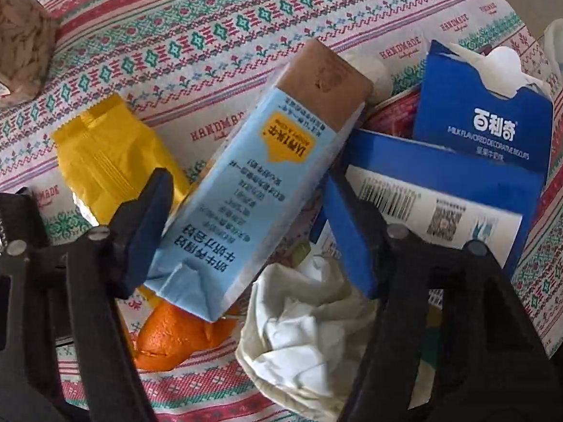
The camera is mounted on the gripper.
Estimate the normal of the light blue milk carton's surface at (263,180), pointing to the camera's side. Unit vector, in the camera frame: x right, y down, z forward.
(0.22, 0.09, -0.97)
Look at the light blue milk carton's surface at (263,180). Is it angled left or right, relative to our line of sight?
right
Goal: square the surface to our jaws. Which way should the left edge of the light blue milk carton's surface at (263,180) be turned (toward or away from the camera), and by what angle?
turn it away from the camera by 5°
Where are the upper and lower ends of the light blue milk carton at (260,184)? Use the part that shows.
(342,55) and (169,304)
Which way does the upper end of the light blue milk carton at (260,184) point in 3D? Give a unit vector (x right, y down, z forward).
(0.55, -0.83, 0.04)
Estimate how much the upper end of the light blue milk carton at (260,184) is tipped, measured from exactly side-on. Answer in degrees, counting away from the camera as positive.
6
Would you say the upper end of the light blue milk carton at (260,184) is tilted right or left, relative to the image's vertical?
right
